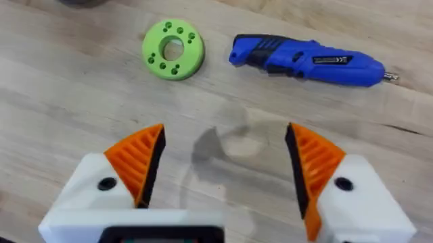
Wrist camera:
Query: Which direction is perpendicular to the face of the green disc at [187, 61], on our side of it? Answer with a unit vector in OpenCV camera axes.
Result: (-0.09, -0.02, -1.00)
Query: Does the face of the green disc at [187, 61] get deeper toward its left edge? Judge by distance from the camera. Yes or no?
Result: Yes.
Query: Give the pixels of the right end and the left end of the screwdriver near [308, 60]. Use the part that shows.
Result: [398, 78] and [232, 45]
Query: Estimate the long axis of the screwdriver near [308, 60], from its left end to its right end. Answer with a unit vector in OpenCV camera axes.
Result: (0.96, 0.23, -0.13)
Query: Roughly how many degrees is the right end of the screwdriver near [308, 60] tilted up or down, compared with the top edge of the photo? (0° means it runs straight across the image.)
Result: 11° down.
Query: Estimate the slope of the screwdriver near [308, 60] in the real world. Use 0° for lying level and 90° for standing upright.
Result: 2°.
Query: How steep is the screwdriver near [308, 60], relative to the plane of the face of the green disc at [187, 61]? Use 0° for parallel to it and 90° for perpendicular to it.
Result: 2°.
